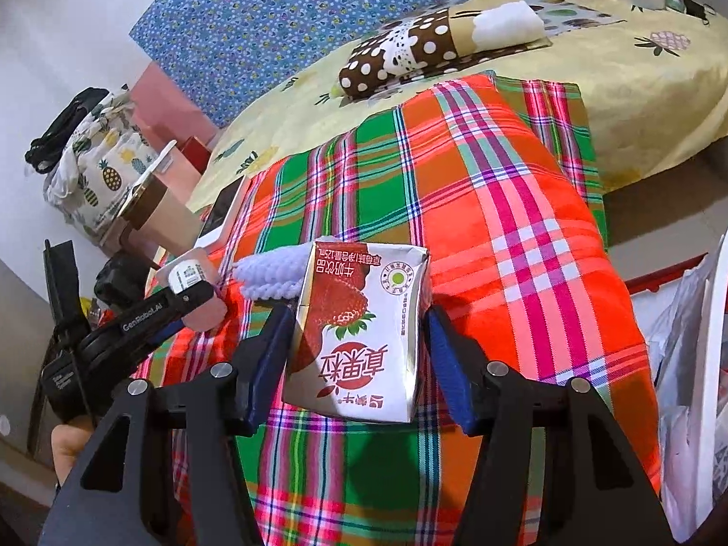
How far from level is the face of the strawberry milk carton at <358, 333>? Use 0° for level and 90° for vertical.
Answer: 23 degrees
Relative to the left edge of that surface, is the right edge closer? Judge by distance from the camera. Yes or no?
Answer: Yes
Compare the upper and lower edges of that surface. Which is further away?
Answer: The upper edge
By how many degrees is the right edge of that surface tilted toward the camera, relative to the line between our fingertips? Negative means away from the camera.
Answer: 11
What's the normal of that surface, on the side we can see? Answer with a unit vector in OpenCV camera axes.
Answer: x=-0.15, y=-0.39, z=-0.91
